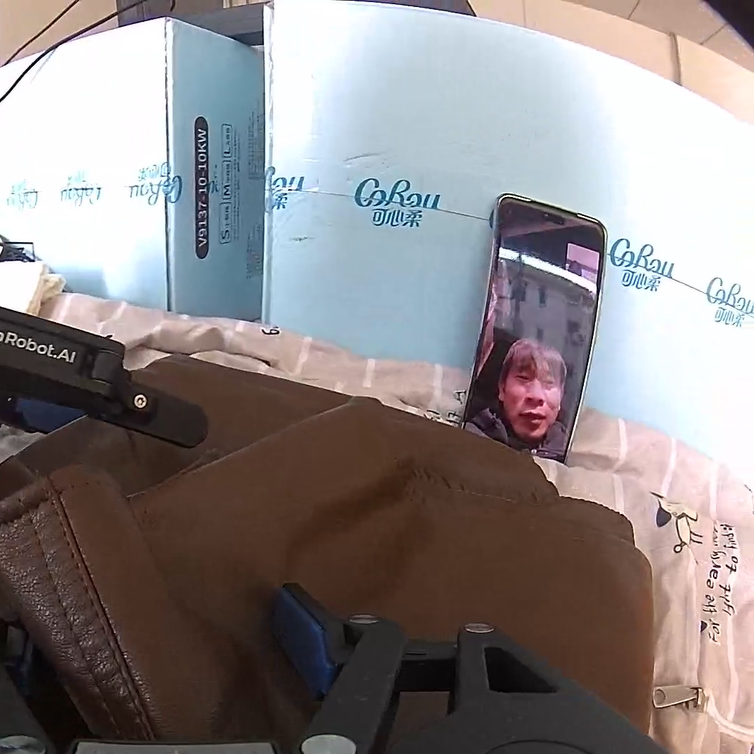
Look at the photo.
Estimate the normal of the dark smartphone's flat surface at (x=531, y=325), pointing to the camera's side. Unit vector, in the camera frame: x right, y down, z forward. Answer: [-0.13, 0.07, -0.99]
